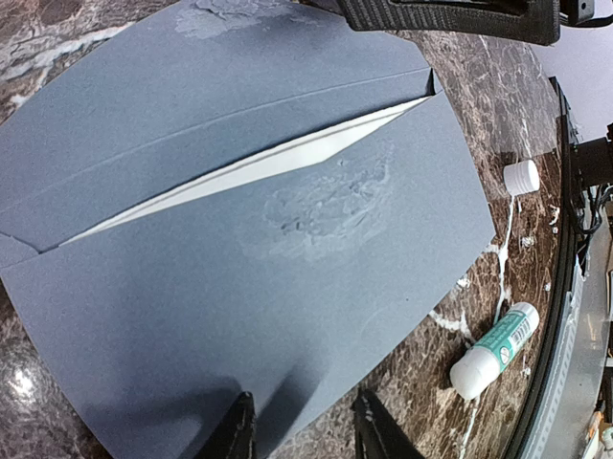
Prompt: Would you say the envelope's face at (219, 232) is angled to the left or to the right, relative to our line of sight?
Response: right

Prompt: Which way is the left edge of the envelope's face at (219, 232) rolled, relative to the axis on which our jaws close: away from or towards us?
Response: towards

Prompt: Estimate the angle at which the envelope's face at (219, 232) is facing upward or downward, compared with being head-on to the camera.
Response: up by 8 degrees

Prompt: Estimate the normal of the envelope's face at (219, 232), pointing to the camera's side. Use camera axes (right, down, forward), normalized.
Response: x=0.49, y=-0.14, z=-0.86

